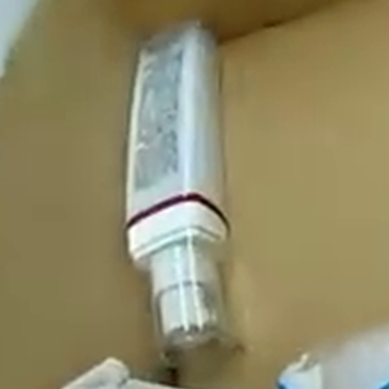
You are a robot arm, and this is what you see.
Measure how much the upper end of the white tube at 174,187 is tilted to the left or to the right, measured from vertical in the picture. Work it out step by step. Ends: upper 178,27; lower 194,346
Result: Left by 3°
